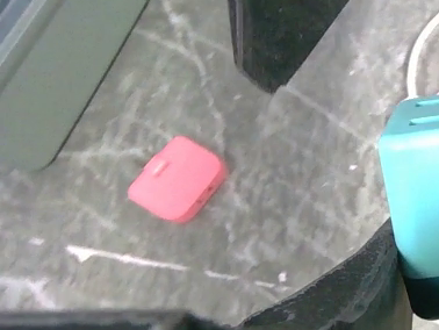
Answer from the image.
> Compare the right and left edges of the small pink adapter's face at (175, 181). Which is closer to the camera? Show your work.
Normal (right, down, forward): x=-0.33, y=-0.36, z=-0.87
Result: the right edge
